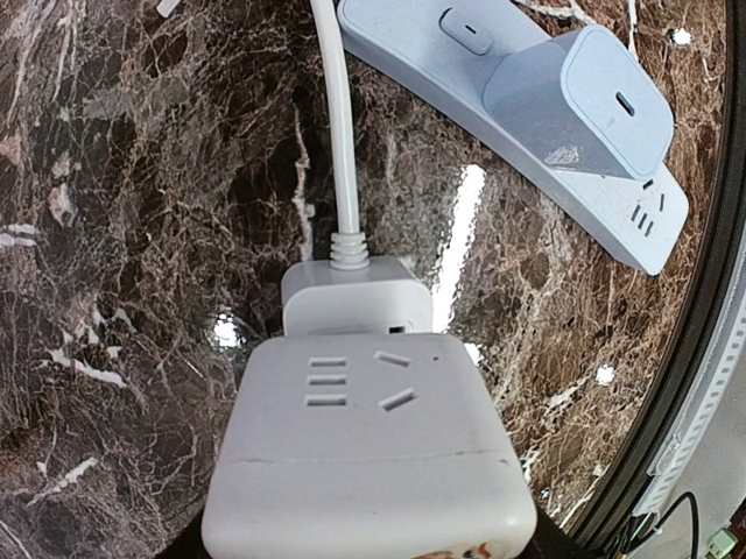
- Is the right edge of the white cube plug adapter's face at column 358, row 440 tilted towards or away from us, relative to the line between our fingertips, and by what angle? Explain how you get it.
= Normal (right, down, forward): [0.00, -0.91, -0.41]
Line between the fingertips: [1.00, -0.02, 0.01]
Result: Away by 1°.
